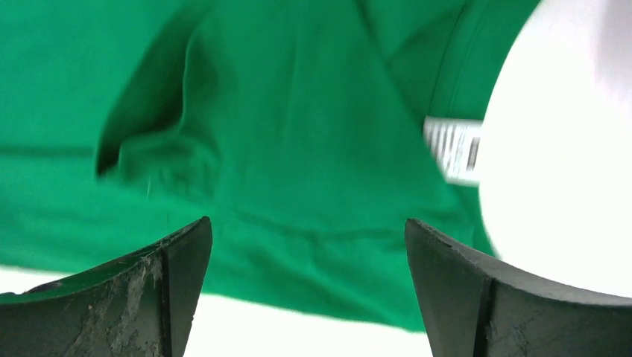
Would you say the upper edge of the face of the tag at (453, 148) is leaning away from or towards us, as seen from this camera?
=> Towards.
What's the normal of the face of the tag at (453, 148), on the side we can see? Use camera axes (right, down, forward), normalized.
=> [-0.22, 0.41, -0.89]
